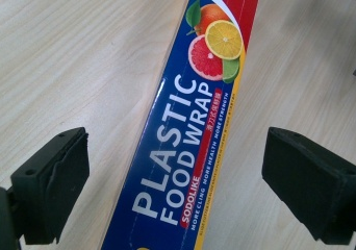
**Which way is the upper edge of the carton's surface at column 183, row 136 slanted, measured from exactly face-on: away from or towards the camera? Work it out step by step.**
Normal (right, down, forward): x=0.27, y=-0.22, z=-0.94
Result: away from the camera

